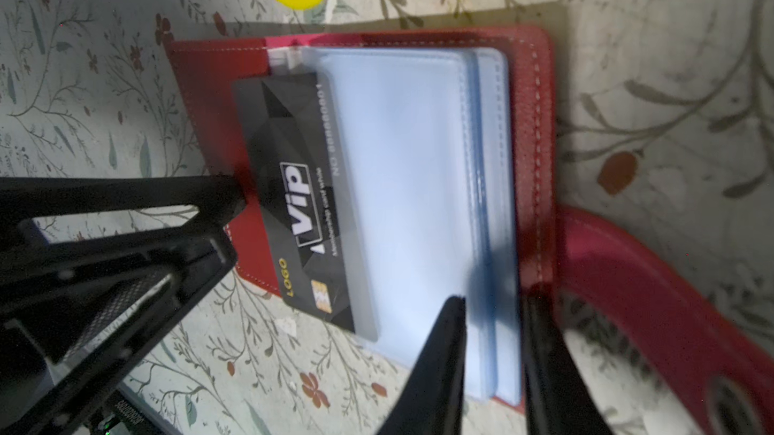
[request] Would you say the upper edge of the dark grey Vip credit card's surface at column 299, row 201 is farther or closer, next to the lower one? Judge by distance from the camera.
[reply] closer
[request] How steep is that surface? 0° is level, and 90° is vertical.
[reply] 4°
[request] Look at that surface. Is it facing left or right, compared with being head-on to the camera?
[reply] left
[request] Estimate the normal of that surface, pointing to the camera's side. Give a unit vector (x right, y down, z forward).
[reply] (-0.63, 0.44, -0.64)
